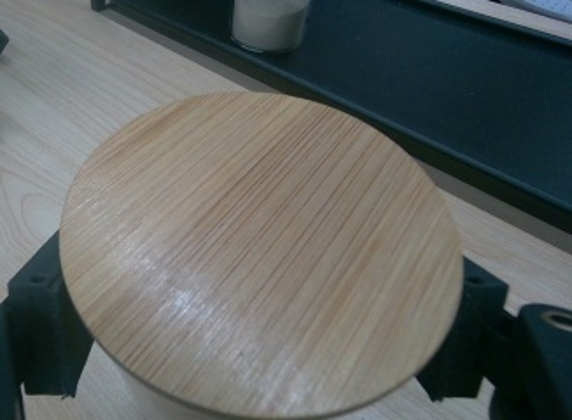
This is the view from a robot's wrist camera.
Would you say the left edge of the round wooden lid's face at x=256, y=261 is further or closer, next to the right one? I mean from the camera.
closer
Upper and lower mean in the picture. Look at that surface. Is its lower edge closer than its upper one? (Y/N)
Y
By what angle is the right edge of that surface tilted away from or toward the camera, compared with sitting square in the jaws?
0°
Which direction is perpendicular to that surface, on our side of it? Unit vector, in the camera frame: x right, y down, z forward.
x=0.18, y=-0.62, z=-0.76
